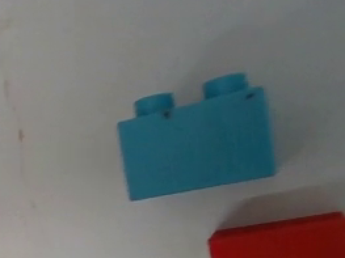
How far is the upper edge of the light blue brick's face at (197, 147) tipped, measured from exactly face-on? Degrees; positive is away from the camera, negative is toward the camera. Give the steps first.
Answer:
Normal (right, down, forward): [-0.16, -0.03, -0.99]
Result: 0
